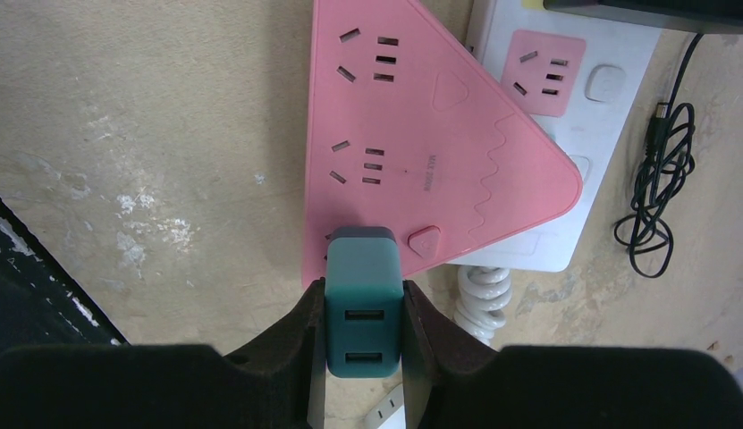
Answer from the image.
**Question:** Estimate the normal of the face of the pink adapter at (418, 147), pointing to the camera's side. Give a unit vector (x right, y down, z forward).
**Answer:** [-0.06, 0.38, -0.92]

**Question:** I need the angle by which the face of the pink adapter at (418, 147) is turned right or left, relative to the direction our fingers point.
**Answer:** left by 4°

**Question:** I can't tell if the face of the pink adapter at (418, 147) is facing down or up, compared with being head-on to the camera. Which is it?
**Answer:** down

